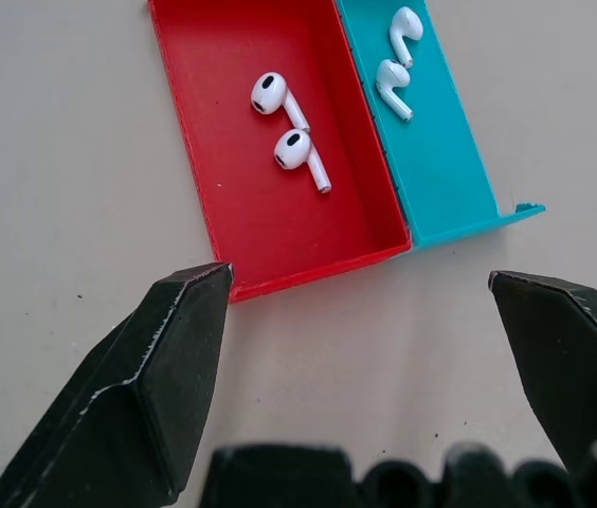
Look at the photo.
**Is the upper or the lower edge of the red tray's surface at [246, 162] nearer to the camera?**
Lower.

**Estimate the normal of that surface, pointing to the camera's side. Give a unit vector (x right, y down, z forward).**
x=0.23, y=-0.22, z=-0.95

